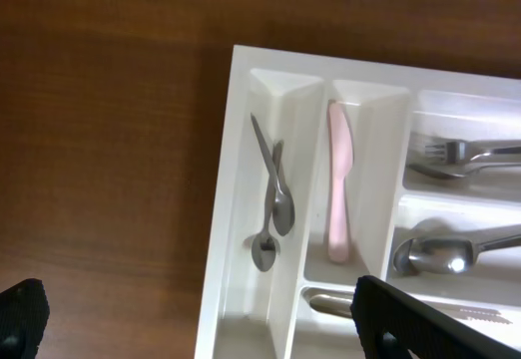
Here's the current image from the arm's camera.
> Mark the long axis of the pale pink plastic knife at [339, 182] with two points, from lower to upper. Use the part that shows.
[337, 262] and [341, 101]
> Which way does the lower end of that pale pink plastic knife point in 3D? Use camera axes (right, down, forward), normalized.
[-0.01, 1.00, 0.06]
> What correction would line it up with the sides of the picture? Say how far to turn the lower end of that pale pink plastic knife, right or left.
Turn it 1 degree right.
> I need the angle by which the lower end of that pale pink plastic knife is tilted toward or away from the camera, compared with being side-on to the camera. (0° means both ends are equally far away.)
4 degrees away.
